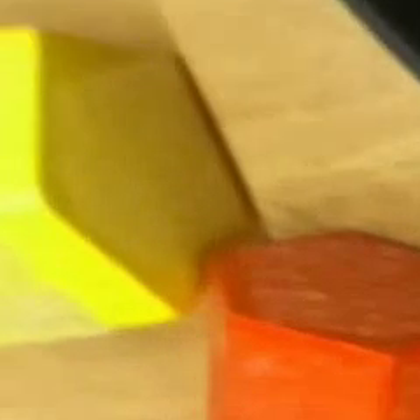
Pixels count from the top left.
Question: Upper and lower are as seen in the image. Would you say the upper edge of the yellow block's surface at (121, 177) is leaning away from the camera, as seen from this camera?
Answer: yes

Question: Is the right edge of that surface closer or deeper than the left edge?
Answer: deeper

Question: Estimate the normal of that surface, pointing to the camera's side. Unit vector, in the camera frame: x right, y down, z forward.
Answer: [0.83, -0.17, -0.53]

